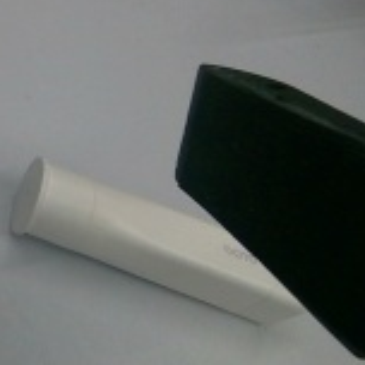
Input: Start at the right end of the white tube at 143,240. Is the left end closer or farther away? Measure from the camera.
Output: Closer.
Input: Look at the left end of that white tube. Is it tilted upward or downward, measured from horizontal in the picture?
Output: Up.
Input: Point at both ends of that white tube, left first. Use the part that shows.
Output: 20,188 and 302,308
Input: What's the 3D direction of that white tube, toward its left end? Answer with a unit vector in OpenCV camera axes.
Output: x=-0.78, y=-0.35, z=-0.52
